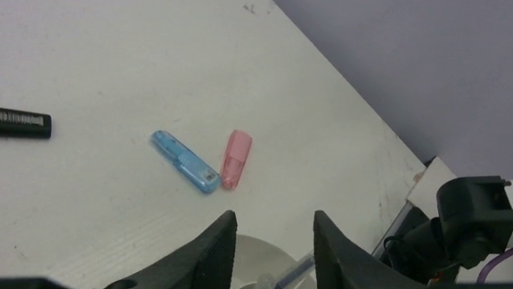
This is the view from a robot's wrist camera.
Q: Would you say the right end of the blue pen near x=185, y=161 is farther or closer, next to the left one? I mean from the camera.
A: Closer
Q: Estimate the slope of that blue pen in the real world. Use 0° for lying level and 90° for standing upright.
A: 2°
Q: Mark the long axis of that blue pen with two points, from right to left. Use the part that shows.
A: x=215, y=189 and x=155, y=131
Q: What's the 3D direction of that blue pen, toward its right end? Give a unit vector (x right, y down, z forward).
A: x=0.72, y=0.68, z=-0.17
